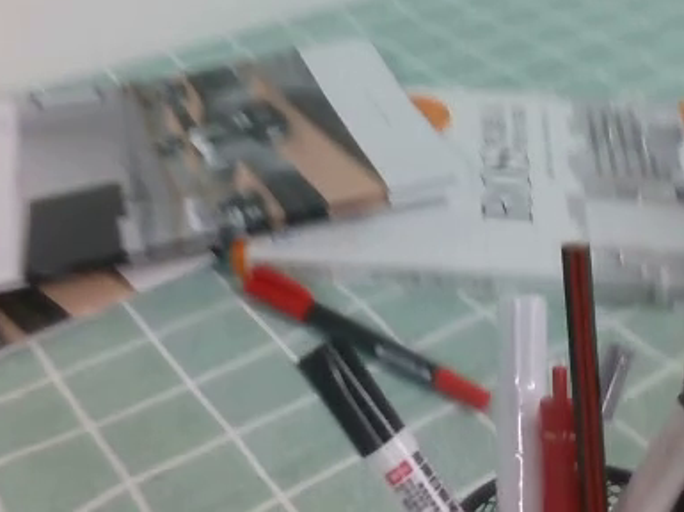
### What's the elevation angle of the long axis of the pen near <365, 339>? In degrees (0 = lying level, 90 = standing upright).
1 degree

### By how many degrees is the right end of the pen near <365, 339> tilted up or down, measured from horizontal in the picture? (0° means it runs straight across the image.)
29 degrees down

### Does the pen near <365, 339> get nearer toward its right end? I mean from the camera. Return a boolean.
True

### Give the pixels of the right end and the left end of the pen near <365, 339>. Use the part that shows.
<487, 406> and <247, 275>

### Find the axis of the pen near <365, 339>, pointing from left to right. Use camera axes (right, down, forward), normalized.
[0.79, 0.39, -0.47]

